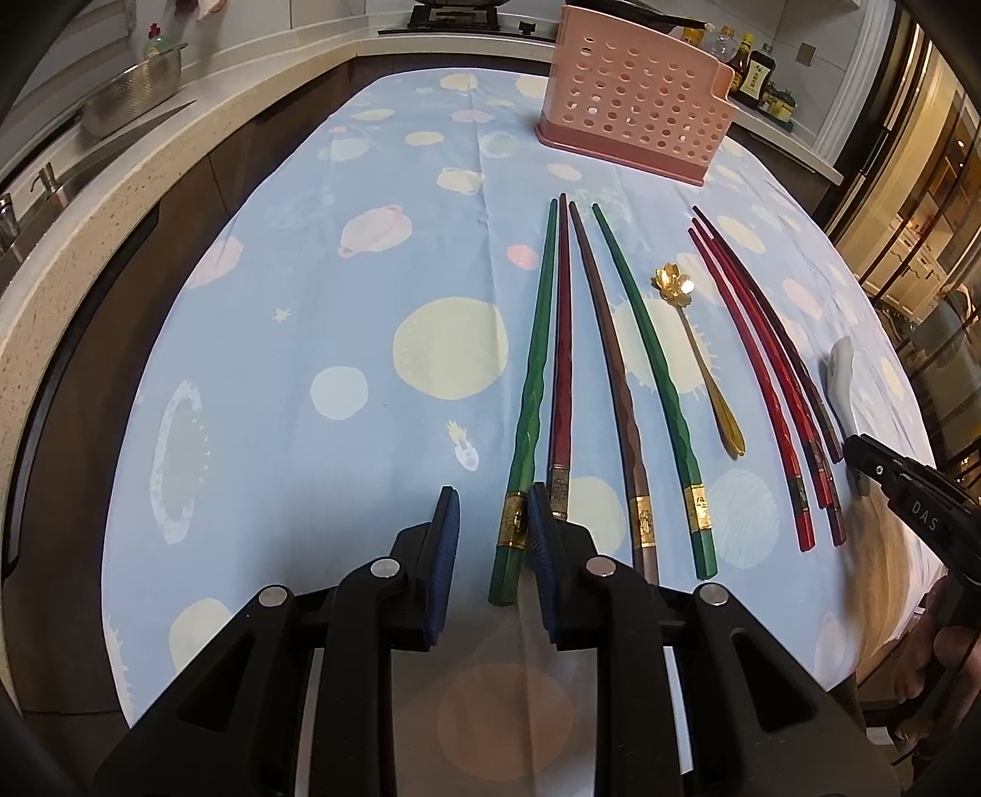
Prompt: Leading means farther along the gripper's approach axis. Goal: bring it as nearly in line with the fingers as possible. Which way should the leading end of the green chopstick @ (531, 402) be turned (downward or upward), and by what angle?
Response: Turn it 44 degrees downward.

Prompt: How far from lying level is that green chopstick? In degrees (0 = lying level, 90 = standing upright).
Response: 0 degrees.

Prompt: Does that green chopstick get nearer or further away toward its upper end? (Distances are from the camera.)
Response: Further away.

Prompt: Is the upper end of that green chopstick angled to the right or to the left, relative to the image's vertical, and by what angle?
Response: 8 degrees to the right.

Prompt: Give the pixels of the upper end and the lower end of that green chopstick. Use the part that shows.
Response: (553, 198) and (500, 605)

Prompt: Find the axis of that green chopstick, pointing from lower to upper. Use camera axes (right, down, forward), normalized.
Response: x=0.17, y=-0.85, z=0.50

